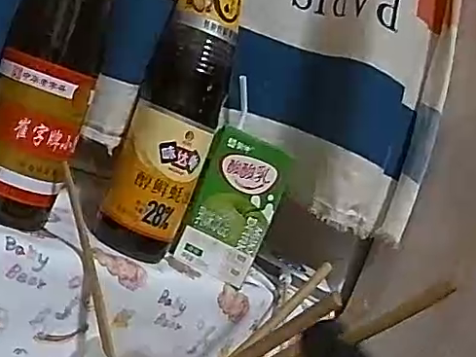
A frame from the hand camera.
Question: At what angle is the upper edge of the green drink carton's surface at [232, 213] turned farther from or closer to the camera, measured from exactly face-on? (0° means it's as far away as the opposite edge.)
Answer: 6 degrees closer to the camera.

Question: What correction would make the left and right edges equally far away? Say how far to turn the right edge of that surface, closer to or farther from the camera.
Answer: Turn it 1 degree closer to the camera.

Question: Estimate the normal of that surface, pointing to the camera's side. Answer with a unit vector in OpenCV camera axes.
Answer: x=0.03, y=0.05, z=-1.00

